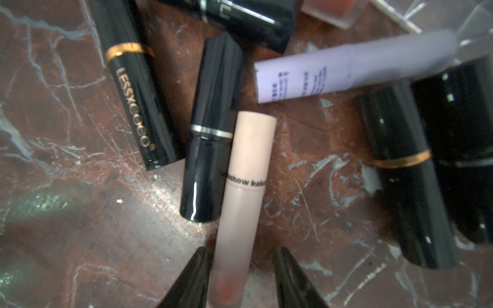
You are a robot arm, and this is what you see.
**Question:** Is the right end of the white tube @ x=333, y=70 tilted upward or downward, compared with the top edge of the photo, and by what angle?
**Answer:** upward by 11 deg

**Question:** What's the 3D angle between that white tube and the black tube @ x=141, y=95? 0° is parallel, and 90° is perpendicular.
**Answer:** 81 deg

